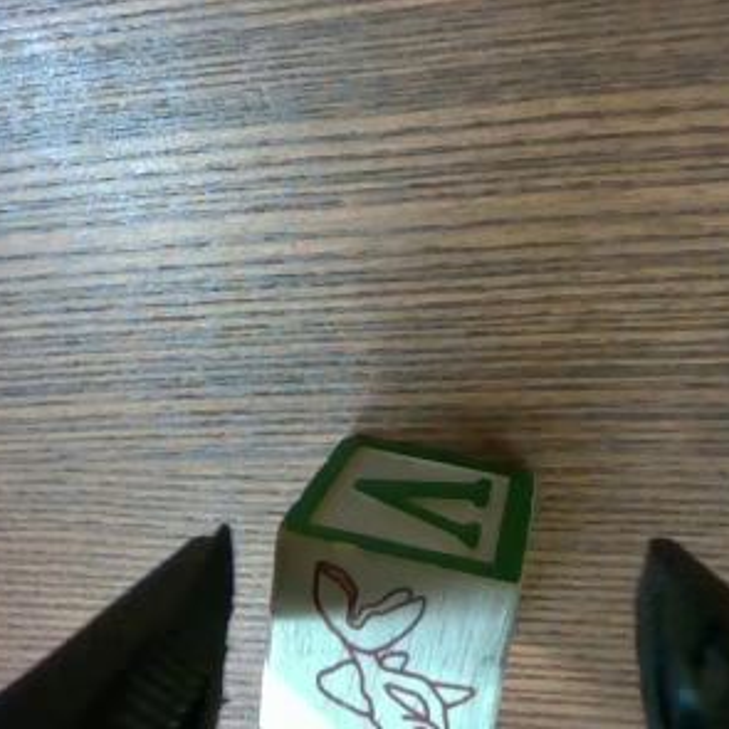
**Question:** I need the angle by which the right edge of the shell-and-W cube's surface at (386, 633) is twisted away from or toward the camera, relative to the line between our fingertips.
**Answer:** Toward by 9°.

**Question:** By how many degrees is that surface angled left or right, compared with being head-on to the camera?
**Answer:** Left by 14°.

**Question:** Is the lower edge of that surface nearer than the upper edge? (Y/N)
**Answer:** N

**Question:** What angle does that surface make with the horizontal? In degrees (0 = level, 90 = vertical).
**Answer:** 5°.

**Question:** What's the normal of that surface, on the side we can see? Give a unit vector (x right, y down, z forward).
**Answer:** x=-0.24, y=0.22, z=-0.94

